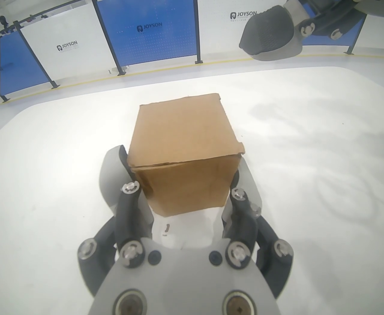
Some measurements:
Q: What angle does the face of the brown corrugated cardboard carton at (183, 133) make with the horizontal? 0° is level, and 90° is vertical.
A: 4 deg
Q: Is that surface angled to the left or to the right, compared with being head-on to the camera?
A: left
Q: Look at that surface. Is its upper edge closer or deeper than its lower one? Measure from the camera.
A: deeper
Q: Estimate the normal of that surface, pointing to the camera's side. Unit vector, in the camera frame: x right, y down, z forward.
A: x=-0.07, y=-0.62, z=-0.78
